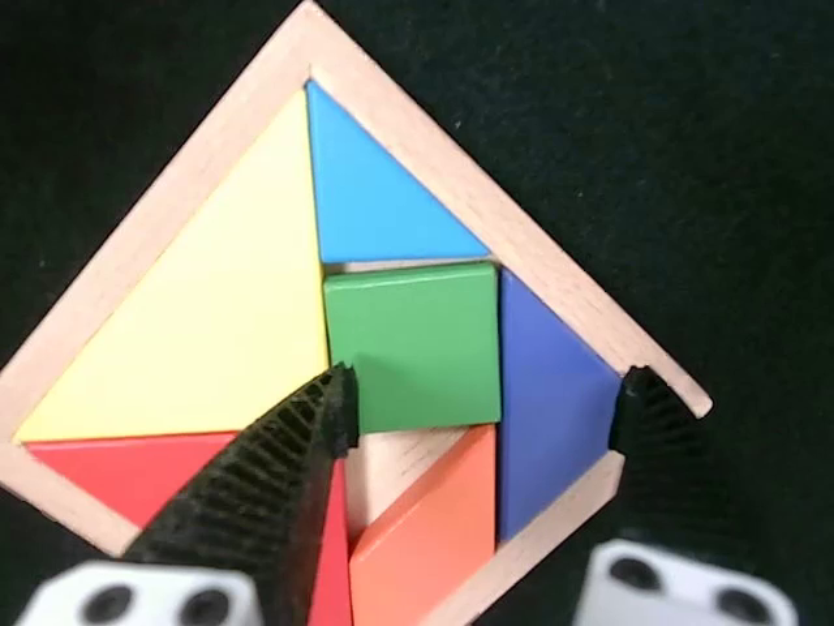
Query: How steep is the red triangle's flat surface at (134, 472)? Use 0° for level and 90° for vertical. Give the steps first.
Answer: Normal (right, down, forward): (0.09, 0.30, -0.95)
Up: (0.12, 0.25, -0.96)
Result: 3°
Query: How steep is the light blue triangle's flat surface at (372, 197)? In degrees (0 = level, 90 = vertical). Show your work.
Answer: Normal (right, down, forward): (0.10, 0.29, -0.95)
Up: (0.12, 0.25, -0.96)
Result: 2°
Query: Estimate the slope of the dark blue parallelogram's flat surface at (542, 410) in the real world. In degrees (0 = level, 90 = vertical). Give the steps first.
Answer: Normal (right, down, forward): (0.10, 0.28, -0.95)
Up: (0.12, 0.25, -0.96)
Result: 2°
